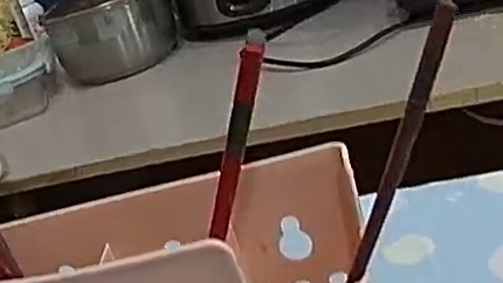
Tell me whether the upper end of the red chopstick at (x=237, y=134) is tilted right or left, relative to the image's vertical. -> right
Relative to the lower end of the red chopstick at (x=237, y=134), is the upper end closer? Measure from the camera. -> yep
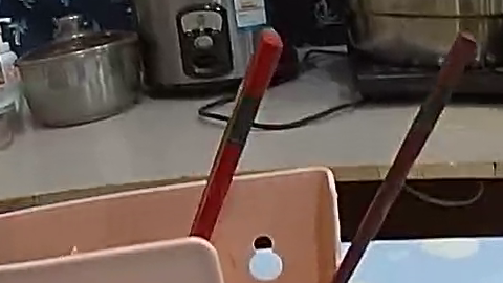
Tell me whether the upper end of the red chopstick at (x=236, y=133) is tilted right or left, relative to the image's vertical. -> right
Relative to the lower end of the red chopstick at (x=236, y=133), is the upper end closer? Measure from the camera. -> yep
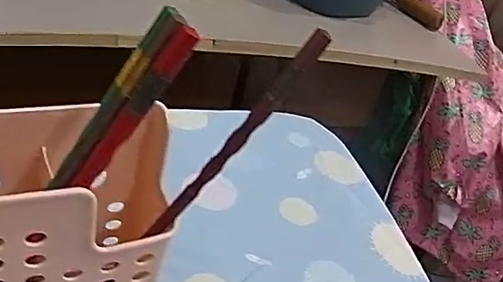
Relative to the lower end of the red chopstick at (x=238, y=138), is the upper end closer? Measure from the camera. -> yep
